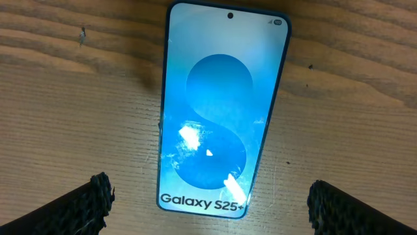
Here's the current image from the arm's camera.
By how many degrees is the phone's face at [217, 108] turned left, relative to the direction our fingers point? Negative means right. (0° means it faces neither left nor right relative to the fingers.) 1
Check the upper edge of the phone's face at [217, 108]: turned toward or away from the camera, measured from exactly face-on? Toward
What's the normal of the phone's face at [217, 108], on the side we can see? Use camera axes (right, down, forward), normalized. [-0.03, 0.35, -0.94]
